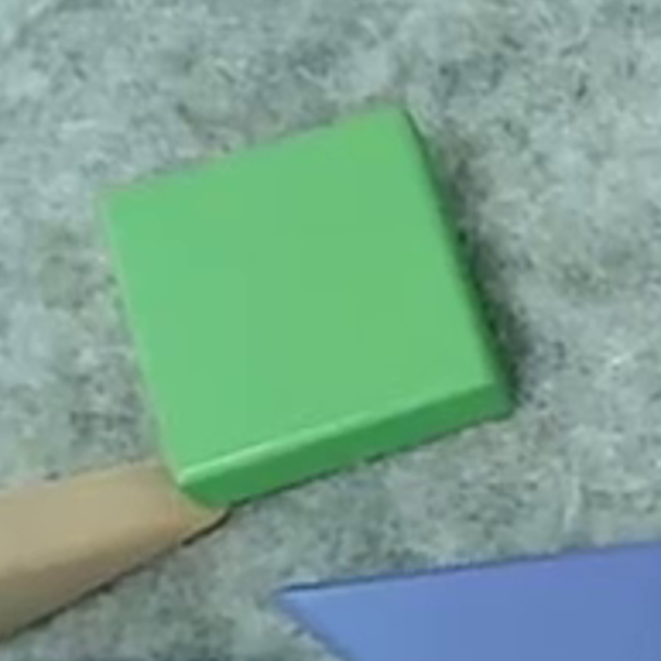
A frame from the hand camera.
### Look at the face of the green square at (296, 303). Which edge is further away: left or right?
Left.

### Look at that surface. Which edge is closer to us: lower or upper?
Lower.

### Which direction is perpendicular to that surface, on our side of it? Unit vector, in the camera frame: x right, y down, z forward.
(-0.41, -0.42, -0.81)

